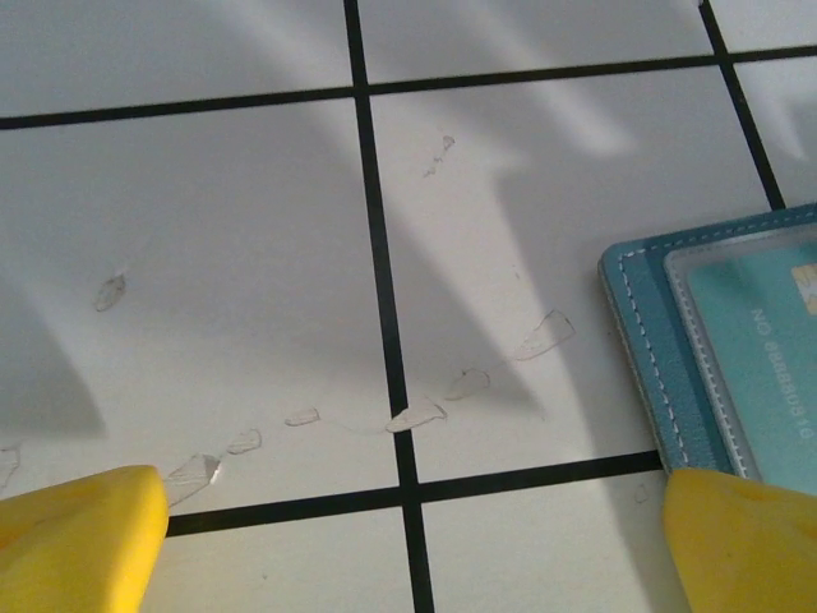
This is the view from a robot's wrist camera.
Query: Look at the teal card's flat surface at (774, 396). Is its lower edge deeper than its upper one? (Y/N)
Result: N
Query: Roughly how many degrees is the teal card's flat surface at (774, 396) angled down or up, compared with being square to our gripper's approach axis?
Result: up by 41°
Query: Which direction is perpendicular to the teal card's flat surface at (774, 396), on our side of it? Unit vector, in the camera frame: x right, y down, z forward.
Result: x=0.01, y=-0.26, z=-0.96
